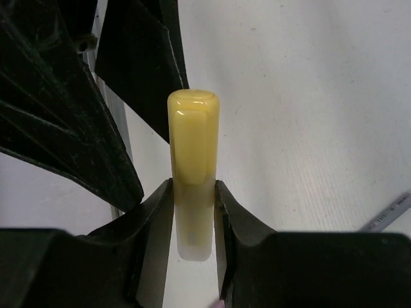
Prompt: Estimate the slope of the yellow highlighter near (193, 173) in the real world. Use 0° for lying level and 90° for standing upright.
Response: 39 degrees

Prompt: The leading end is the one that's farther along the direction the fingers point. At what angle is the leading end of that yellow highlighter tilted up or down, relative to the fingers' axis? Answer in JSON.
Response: {"direction": "up", "degrees": 73}

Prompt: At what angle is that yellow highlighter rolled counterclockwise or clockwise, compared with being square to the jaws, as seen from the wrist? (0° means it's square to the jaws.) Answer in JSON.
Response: {"direction": "none", "degrees": 0}

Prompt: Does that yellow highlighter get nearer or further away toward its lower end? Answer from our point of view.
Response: further away

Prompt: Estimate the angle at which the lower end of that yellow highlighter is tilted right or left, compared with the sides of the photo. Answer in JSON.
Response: {"direction": "right", "degrees": 1}

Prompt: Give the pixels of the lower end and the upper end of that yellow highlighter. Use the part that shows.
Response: (195, 261) and (192, 89)

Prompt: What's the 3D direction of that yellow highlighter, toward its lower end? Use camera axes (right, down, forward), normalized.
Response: (-0.01, 0.84, 0.55)

